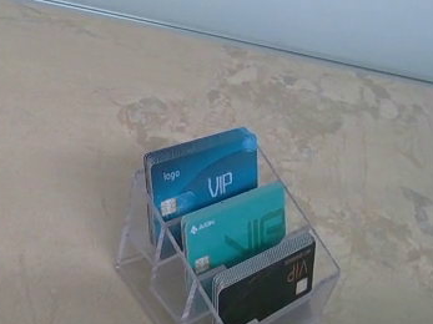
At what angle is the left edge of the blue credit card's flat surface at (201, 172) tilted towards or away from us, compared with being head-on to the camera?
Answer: 47 degrees towards
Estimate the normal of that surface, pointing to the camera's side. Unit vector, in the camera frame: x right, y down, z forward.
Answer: x=0.75, y=0.07, z=-0.65
